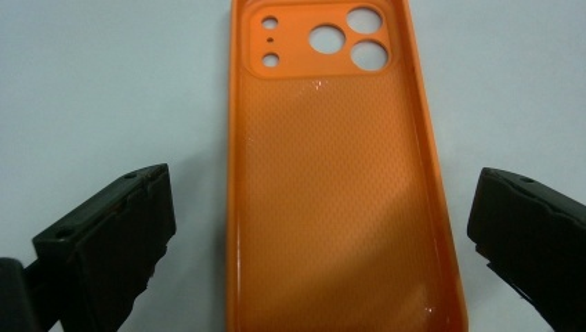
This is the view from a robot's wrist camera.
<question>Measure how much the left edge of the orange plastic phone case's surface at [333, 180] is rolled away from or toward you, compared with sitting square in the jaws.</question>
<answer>0°</answer>
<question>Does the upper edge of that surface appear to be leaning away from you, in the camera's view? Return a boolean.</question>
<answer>true</answer>
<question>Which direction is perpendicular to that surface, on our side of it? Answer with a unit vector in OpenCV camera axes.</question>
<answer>(0.00, -0.30, -0.95)</answer>
